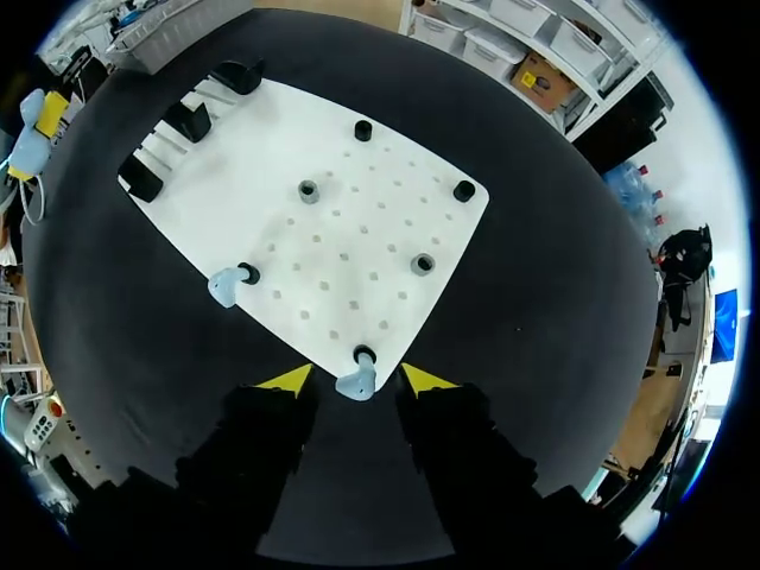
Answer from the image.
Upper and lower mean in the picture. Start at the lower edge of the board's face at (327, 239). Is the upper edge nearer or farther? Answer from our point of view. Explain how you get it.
Normal (right, down, forward): (0.12, -0.10, -0.99)
Result: farther
